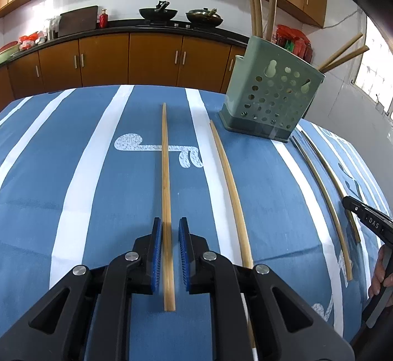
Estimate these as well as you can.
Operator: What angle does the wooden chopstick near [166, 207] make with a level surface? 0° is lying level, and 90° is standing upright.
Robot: 0°
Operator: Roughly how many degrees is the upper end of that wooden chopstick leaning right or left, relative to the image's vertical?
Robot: left by 1°
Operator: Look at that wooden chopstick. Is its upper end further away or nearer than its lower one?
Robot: further away
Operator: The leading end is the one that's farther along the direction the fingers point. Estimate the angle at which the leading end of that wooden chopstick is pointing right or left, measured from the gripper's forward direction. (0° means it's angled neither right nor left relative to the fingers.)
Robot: left by 2°
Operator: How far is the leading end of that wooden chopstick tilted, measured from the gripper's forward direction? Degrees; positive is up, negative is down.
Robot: 36
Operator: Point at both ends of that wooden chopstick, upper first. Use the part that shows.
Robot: [164, 103] and [169, 311]
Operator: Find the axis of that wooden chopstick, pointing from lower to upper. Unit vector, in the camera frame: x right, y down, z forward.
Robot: (-0.13, -0.78, 0.62)
